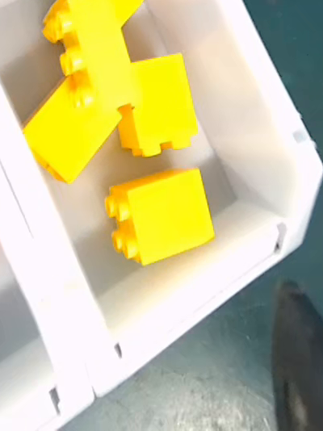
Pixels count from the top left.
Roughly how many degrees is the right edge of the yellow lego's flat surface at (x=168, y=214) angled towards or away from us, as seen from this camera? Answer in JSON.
{"direction": "away", "degrees": 20}
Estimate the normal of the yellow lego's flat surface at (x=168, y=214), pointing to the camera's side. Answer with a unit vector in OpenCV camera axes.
[0.32, 0.11, -0.94]
